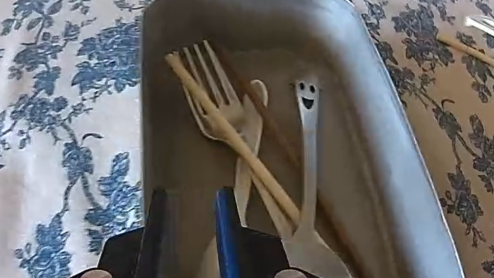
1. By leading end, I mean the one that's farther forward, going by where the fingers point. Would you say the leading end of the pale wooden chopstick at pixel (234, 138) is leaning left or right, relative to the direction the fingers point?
Left.
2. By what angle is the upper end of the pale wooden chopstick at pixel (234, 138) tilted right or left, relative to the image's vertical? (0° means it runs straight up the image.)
39 degrees left.
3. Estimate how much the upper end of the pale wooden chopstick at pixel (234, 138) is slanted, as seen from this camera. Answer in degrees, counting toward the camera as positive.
-19
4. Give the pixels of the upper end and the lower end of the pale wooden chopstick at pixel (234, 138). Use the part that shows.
(166, 54) and (301, 222)
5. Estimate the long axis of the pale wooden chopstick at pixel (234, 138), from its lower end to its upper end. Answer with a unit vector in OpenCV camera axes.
[-0.61, -0.74, 0.28]
